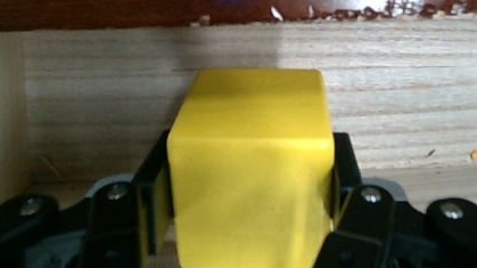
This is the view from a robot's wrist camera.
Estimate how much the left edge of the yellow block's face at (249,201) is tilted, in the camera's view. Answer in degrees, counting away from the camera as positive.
7
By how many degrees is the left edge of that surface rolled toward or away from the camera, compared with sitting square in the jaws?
2° away from the camera
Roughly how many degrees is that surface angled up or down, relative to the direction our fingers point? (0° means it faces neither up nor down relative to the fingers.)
7° down
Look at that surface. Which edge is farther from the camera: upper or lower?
The lower edge
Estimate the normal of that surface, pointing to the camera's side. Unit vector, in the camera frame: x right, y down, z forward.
(-0.12, 0.51, -0.85)
